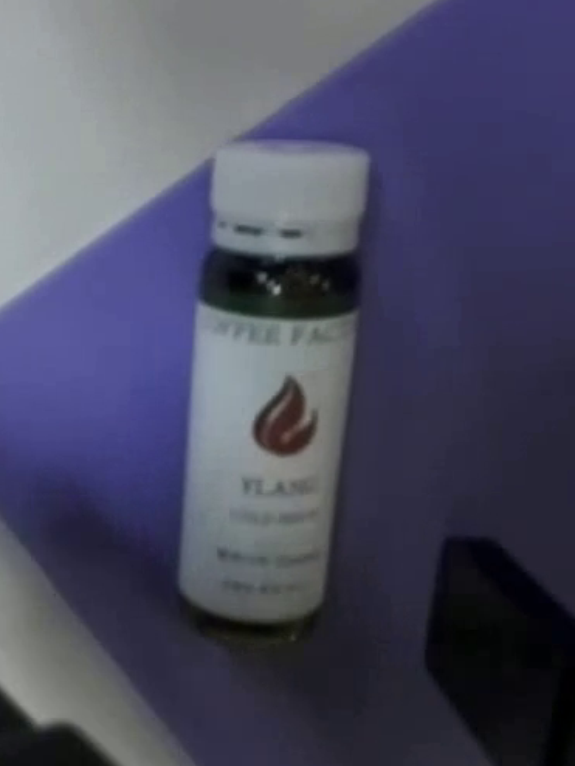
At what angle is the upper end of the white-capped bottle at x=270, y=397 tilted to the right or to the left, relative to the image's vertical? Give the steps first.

Ends: upper x=293, y=141; lower x=247, y=644
Result: Right by 5°

